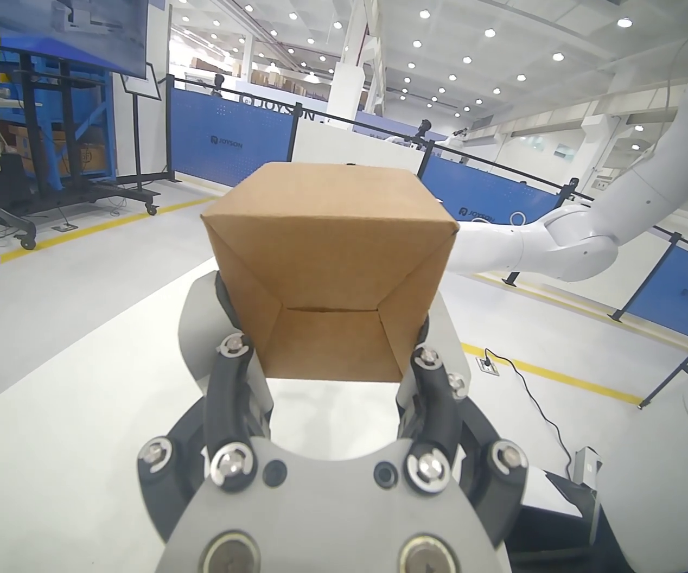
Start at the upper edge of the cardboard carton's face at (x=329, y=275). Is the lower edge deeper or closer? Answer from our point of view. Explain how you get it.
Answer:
Normal (right, down, forward): (-0.01, 0.60, -0.80)
Result: deeper
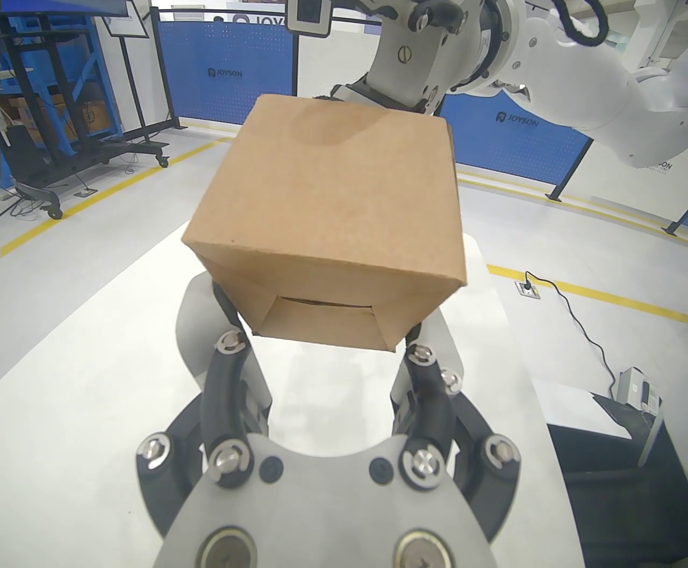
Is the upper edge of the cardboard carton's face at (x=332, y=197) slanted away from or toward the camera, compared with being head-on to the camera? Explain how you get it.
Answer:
Normal (right, down, forward): (0.08, -0.46, -0.88)
Result: away
